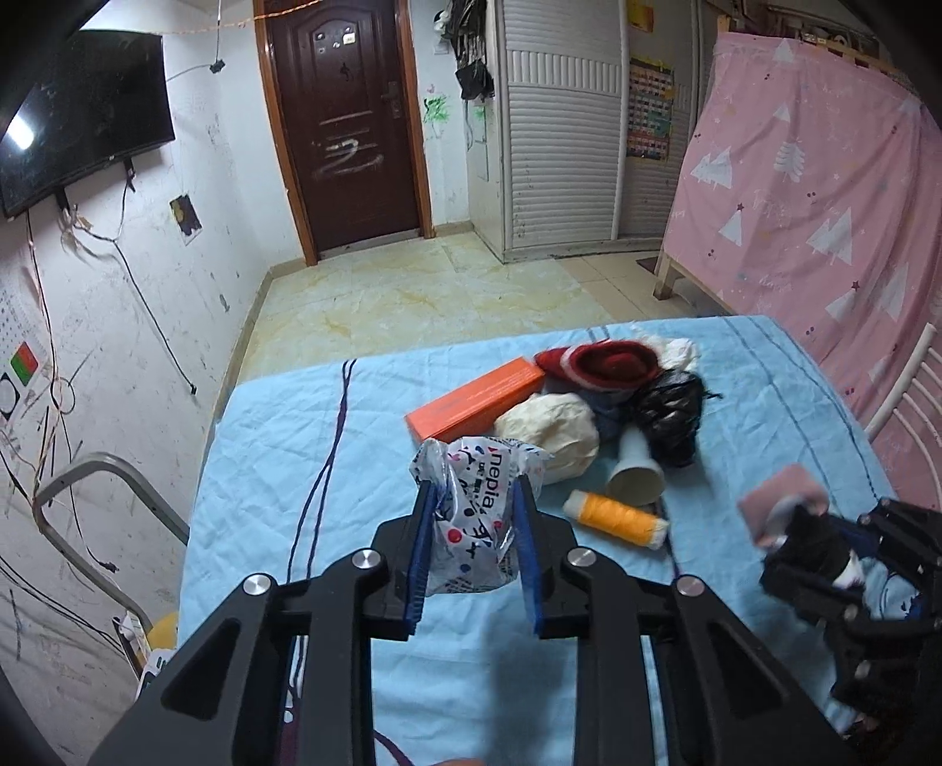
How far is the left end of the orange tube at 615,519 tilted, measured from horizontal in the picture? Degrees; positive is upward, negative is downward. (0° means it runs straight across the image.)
21

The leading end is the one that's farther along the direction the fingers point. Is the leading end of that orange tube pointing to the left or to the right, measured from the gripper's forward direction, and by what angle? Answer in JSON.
{"direction": "left", "degrees": 63}

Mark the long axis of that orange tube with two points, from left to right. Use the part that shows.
565,500 and 665,537

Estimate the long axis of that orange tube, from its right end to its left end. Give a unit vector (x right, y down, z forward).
(-0.87, -0.30, 0.38)

